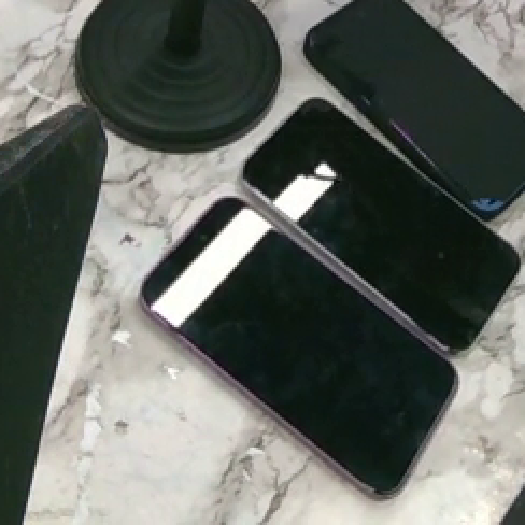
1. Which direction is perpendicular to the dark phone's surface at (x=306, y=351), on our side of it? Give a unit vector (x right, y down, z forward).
[0.15, -0.35, -0.92]
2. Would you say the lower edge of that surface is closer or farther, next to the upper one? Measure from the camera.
closer
